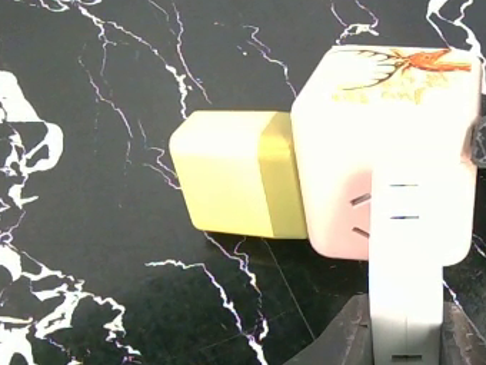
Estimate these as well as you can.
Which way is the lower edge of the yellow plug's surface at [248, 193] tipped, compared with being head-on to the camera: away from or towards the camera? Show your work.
Normal (right, down, forward): x=-0.31, y=0.47, z=-0.83
Result: away from the camera

